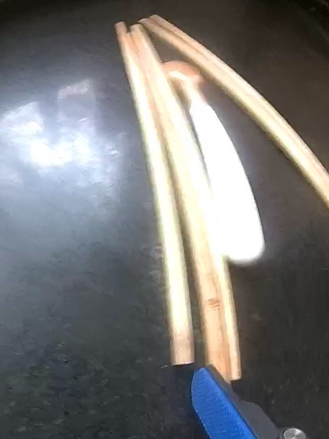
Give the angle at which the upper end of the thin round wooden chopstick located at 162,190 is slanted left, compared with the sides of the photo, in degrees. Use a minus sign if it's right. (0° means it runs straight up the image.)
11
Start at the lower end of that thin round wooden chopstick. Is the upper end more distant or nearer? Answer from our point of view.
More distant
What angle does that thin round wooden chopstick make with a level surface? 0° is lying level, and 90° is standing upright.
0°
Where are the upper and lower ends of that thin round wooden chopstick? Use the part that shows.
118,22 and 182,363
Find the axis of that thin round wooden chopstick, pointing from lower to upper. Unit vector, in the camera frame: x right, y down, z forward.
[-0.13, -0.88, 0.46]
